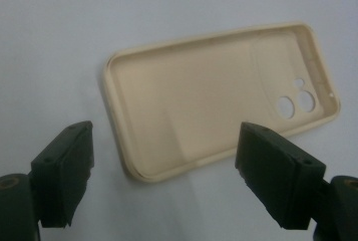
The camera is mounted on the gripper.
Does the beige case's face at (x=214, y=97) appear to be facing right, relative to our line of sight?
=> Yes
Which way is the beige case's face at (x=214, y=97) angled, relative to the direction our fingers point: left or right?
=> Right
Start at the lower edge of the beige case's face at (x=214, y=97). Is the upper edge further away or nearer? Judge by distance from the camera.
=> Further away
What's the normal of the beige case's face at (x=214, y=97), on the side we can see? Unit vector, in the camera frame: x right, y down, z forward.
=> x=0.36, y=-0.15, z=-0.92
